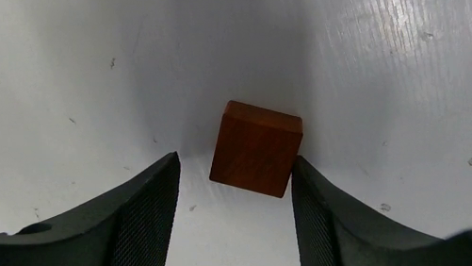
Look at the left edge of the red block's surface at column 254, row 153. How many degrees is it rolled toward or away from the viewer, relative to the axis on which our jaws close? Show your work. Normal (right, down, forward): (-0.14, 0.43, -0.89)
Line between the fingertips: (1.00, 0.01, -0.04)
Result: 6° away from the viewer
